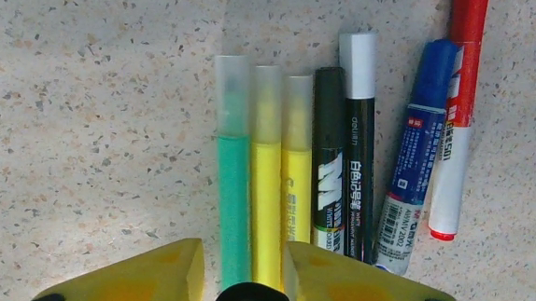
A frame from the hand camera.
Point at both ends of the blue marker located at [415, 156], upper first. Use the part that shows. [444, 39] and [387, 270]
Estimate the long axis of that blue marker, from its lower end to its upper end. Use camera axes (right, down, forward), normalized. x=0.18, y=-0.97, z=-0.19
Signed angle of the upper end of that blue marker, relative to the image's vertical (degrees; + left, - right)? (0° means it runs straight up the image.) -14
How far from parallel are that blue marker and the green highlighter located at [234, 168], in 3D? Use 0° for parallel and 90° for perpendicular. 12 degrees.
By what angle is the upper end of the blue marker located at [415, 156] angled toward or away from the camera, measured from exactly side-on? 8 degrees toward the camera.
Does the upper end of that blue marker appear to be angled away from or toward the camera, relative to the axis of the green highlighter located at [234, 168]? Away from the camera.
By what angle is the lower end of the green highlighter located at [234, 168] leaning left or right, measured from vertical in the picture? 1 degree right.
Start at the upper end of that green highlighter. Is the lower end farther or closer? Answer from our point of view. Farther.
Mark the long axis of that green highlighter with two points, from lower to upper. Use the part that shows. [236, 289] and [232, 55]
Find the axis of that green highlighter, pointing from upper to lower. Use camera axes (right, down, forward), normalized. x=-0.01, y=0.96, z=0.29
